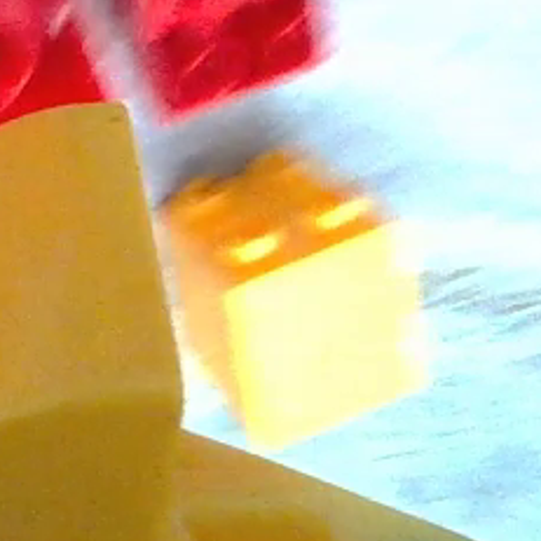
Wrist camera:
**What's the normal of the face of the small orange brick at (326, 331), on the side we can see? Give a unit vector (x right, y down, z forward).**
x=0.48, y=0.47, z=-0.74

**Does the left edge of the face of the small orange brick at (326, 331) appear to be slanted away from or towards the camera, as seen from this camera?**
Towards

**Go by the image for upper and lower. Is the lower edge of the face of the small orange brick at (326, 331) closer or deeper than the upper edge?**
Deeper

